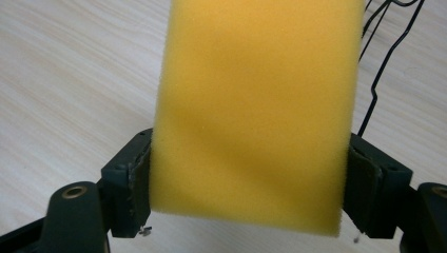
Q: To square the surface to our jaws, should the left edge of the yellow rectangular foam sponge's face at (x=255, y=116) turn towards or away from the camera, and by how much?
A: Turn it 3 degrees towards the camera.
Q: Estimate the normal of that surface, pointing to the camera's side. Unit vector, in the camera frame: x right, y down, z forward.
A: x=-0.04, y=0.01, z=-1.00
